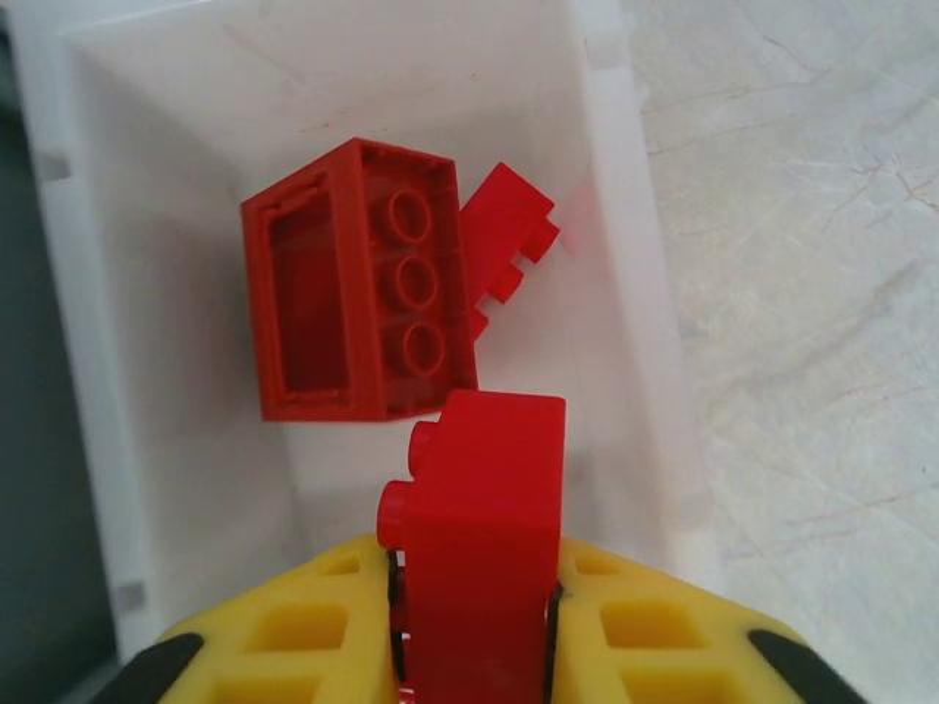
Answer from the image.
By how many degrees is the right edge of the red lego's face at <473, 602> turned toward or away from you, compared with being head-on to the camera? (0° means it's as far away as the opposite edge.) Toward by 7 degrees.
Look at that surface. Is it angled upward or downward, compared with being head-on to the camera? Down.
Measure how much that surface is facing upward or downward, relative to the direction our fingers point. Up by 9 degrees.
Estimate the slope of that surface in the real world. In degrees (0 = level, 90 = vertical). 17 degrees.
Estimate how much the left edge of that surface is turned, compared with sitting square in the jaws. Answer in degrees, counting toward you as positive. -6
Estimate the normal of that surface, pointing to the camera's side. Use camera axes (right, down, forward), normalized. (-0.10, 0.29, -0.95)
